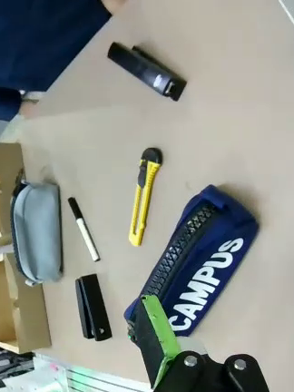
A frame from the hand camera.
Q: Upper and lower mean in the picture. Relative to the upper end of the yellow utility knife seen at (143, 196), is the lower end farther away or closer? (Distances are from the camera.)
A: farther away
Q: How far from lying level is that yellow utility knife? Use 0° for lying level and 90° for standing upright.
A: 3 deg
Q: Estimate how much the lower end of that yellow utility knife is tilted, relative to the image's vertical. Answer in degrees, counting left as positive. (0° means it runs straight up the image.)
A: 11
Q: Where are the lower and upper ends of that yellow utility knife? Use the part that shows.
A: (132, 245) and (152, 147)
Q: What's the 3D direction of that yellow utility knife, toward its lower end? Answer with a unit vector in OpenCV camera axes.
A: x=-0.20, y=0.93, z=0.30
